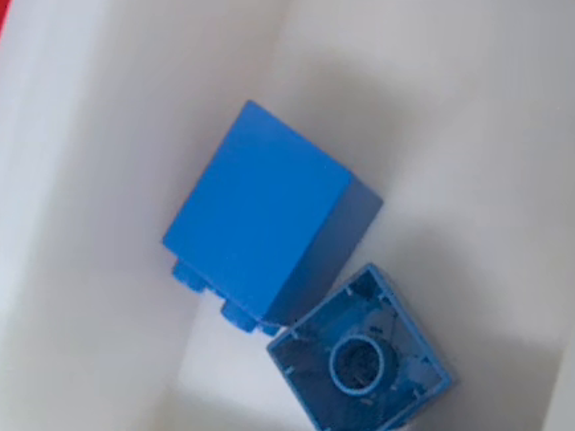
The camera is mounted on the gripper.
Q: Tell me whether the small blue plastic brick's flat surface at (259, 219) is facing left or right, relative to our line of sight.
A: left
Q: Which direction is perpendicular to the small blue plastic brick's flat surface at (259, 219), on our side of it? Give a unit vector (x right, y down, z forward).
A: (-0.31, -0.18, -0.94)
